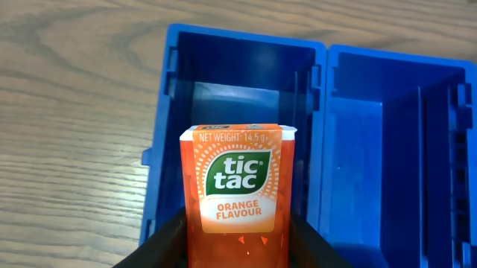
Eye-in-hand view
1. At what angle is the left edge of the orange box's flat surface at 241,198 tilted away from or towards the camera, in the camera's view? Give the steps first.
Normal (right, down, forward): [0.01, 0.08, -1.00]
Result: 1 deg towards
